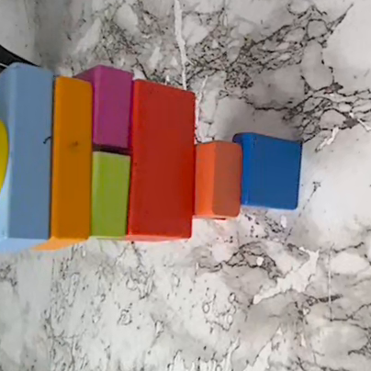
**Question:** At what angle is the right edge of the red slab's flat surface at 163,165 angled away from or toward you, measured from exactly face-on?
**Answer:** 31° away.

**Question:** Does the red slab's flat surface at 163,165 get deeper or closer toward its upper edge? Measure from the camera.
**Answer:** Deeper.

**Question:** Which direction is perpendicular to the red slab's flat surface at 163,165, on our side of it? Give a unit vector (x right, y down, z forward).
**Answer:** [0.54, -0.10, -0.84]

